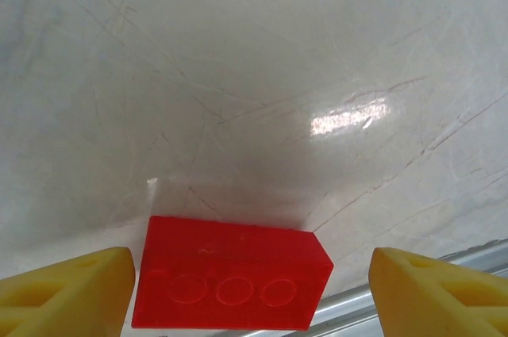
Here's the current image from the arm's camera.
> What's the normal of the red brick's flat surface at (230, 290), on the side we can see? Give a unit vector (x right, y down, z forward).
[0.22, 0.36, -0.91]
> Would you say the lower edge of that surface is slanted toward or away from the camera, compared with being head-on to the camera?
Away from the camera
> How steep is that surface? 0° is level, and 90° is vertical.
3°
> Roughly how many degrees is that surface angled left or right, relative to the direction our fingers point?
Right by 12°
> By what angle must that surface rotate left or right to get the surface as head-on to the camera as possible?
Turn it left by 12°
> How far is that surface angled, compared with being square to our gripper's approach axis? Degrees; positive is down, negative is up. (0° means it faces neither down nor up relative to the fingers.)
-8
